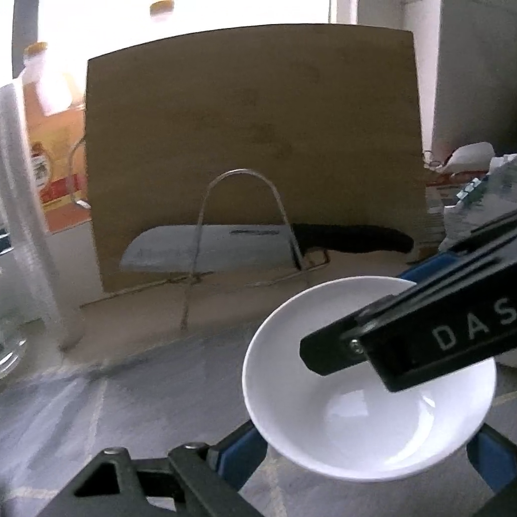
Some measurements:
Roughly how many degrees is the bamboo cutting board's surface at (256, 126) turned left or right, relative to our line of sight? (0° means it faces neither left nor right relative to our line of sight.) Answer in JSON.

{"direction": "right", "degrees": 3}

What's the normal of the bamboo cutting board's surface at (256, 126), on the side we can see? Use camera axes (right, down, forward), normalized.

(0.07, 0.13, -0.99)

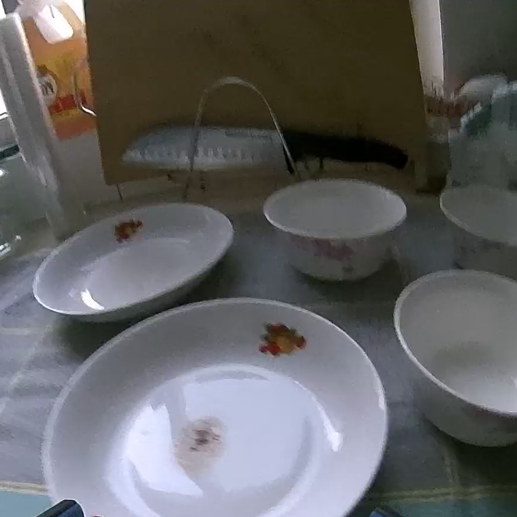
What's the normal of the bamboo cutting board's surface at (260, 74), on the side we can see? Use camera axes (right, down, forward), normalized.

(-0.07, 0.21, -0.98)

